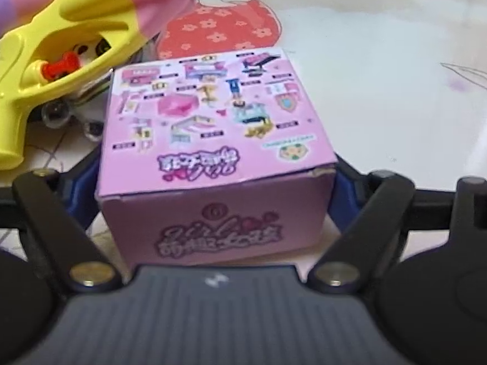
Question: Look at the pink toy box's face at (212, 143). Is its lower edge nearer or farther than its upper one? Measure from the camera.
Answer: Nearer

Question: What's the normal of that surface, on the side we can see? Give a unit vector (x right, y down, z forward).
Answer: x=0.00, y=-0.57, z=-0.82

